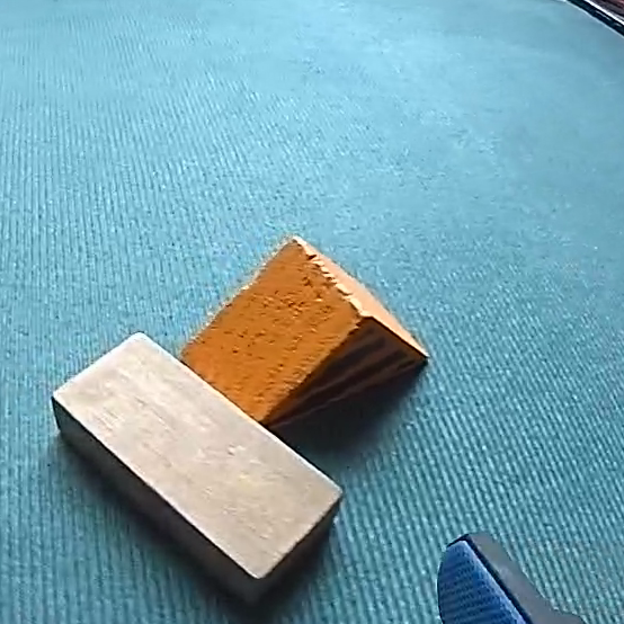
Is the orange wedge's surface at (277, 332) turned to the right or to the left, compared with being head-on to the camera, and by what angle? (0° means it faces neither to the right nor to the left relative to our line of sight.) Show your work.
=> Normal (right, down, forward): x=-0.43, y=-0.30, z=-0.85
Result: 30° left
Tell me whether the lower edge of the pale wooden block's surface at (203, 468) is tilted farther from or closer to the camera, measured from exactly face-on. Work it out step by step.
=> Normal (right, down, forward): x=0.17, y=-0.70, z=-0.69
Result: closer
